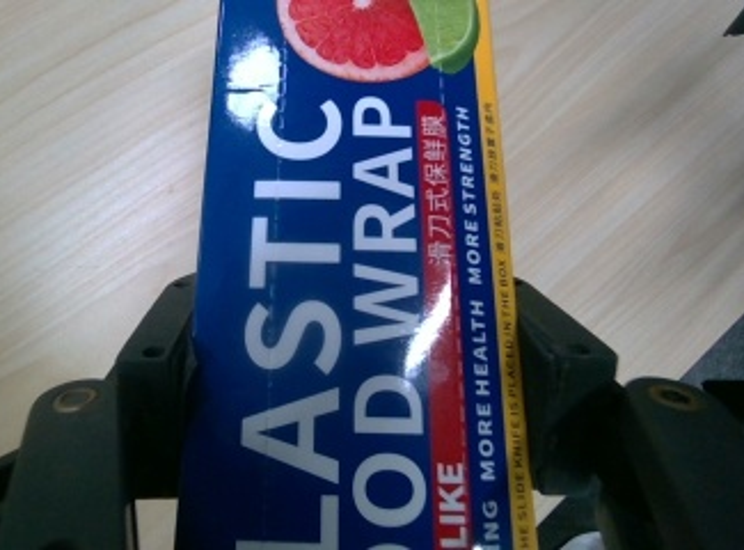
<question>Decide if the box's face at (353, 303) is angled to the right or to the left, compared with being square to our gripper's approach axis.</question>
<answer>To the left</answer>
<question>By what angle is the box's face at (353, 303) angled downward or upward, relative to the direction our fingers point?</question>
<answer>Upward by 36°</answer>
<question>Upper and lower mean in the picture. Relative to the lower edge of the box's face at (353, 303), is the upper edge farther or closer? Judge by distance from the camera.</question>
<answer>Farther</answer>
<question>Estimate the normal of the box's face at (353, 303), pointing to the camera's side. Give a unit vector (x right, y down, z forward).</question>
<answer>[0.02, -0.31, -0.95]</answer>
